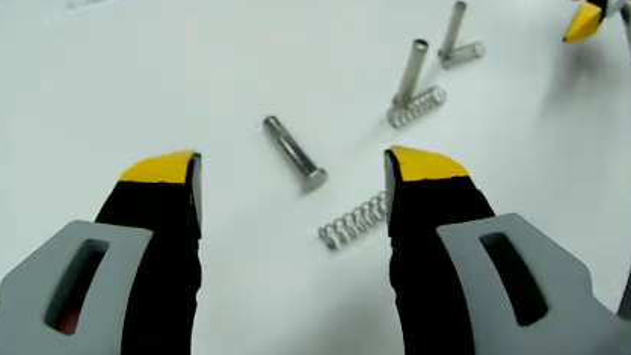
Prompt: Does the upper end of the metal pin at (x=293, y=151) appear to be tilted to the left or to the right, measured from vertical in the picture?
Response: To the left.

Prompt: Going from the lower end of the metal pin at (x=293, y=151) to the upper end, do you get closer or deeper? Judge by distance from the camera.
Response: Deeper.

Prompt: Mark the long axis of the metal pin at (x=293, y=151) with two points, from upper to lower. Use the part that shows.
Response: (x=266, y=116) and (x=321, y=185)

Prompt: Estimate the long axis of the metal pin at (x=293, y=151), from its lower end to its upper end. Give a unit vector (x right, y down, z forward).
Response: x=-0.55, y=-0.70, z=0.45

